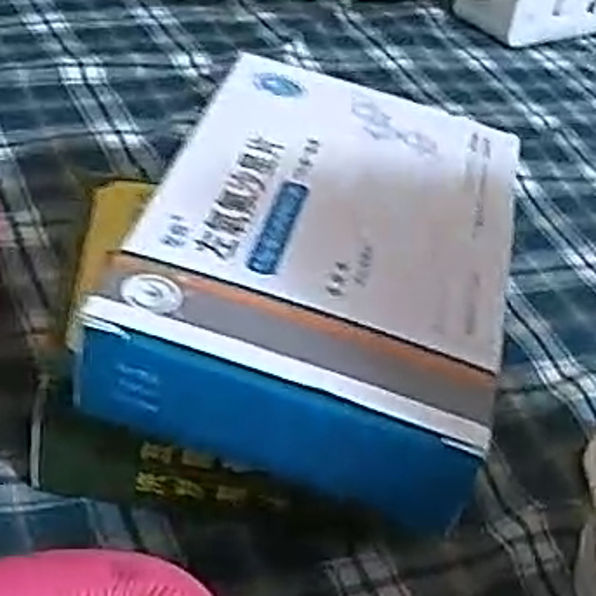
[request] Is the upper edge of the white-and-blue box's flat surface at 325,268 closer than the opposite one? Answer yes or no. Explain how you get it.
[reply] Normal (right, down, forward): [0.21, -0.77, -0.60]
Result: no
